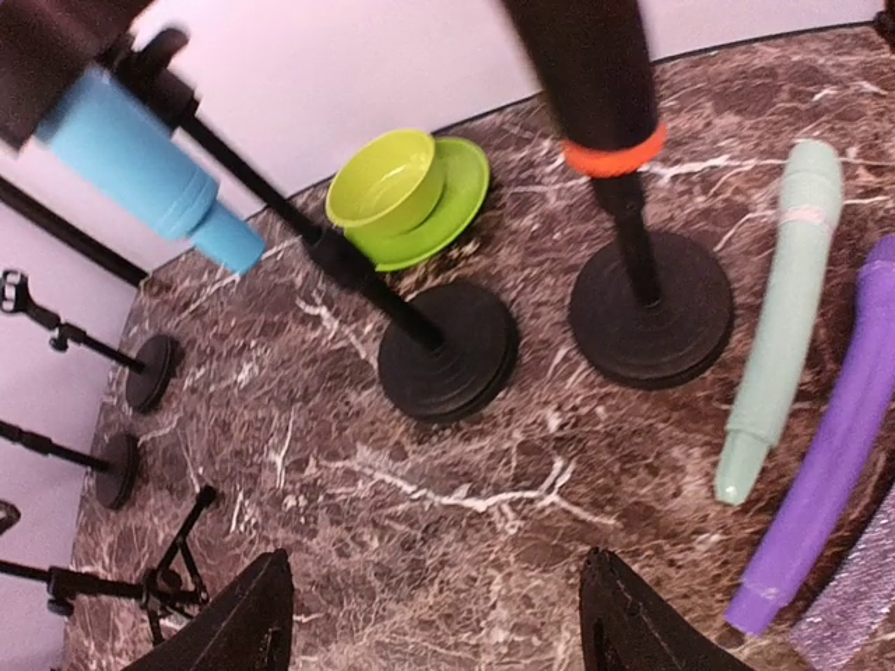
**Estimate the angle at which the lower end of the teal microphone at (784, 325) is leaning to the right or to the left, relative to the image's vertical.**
14 degrees to the left

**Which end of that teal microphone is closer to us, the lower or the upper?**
The lower end

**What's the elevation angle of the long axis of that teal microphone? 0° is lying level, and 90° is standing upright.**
4 degrees

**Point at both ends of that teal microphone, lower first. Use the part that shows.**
(725, 502) and (812, 140)

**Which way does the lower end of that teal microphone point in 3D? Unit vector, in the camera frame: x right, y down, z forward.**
x=-0.43, y=0.89, z=-0.13

